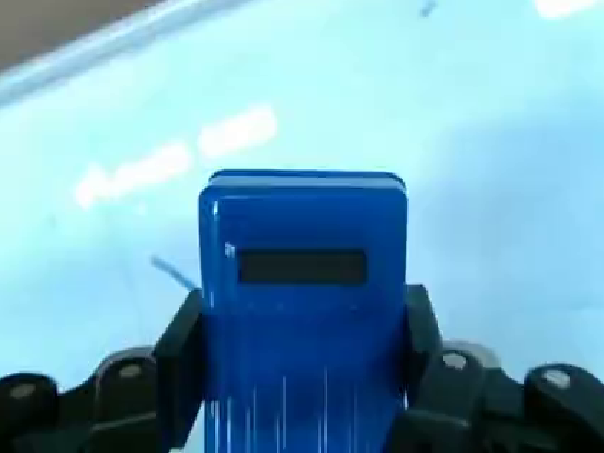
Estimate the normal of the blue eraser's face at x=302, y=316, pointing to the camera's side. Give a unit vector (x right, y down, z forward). [-0.03, 0.25, -0.97]
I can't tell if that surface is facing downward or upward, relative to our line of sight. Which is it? Down
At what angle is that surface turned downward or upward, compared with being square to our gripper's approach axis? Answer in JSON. {"direction": "up", "degrees": 4}
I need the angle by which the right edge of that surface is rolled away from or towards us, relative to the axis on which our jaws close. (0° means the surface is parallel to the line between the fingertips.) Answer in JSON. {"direction": "away", "degrees": 3}
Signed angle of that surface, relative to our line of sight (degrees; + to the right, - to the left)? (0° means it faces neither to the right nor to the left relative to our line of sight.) -2
